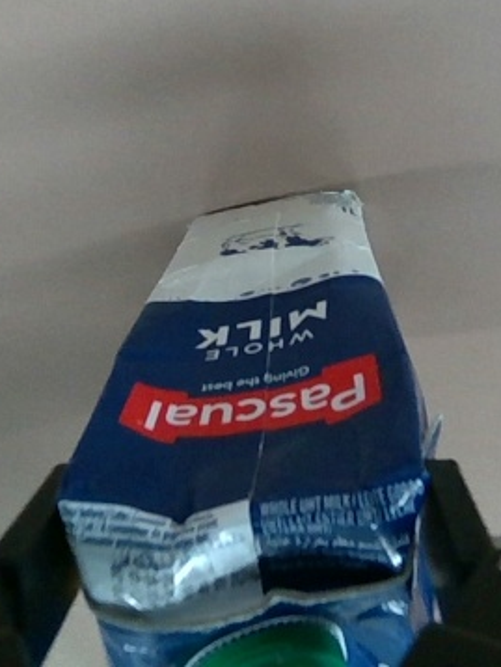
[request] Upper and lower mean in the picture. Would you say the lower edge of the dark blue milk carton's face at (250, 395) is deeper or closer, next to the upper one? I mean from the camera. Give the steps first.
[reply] Normal (right, down, forward): x=-0.11, y=-0.88, z=-0.47
Result: Closer
